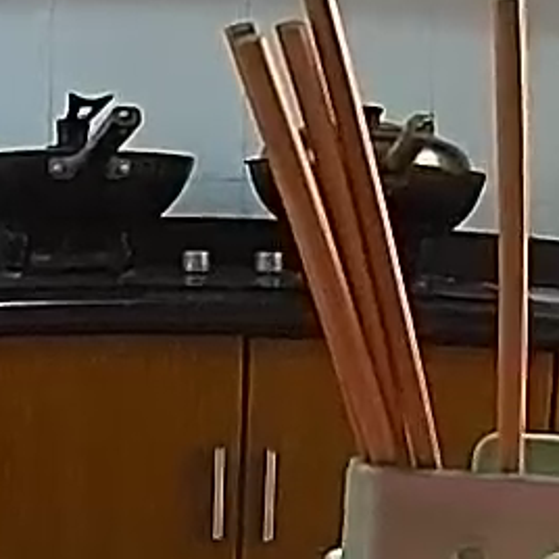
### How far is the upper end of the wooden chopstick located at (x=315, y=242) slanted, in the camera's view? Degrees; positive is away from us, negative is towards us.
-21

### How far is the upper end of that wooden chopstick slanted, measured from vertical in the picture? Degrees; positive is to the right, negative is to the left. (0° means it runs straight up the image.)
-17

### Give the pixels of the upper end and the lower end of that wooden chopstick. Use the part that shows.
(x=242, y=22) and (x=382, y=467)

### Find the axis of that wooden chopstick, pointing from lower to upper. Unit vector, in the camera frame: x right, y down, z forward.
x=-0.28, y=-0.89, z=-0.37

